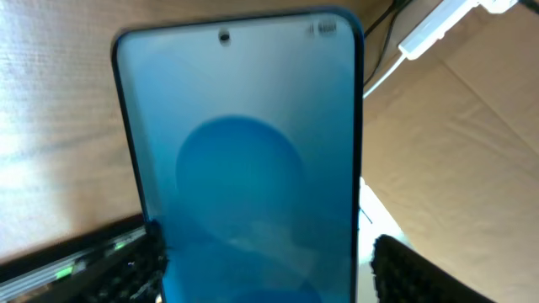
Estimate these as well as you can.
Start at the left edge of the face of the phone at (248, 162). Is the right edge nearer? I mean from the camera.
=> yes
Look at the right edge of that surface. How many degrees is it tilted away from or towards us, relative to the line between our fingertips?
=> 5° towards
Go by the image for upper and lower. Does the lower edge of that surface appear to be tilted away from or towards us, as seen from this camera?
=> away
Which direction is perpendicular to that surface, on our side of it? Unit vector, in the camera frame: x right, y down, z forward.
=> [-0.10, 0.27, -0.96]
